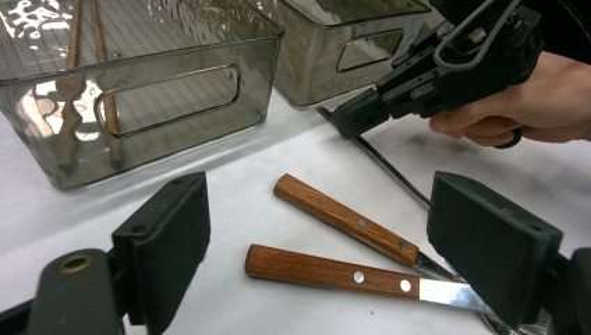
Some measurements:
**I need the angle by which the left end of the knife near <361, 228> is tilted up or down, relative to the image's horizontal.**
30° up

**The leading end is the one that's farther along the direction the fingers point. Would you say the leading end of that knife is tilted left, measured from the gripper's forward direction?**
yes

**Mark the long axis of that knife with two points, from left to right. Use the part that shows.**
<278, 180> and <459, 285>

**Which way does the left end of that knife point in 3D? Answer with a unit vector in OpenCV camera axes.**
[-0.86, -0.48, 0.20]

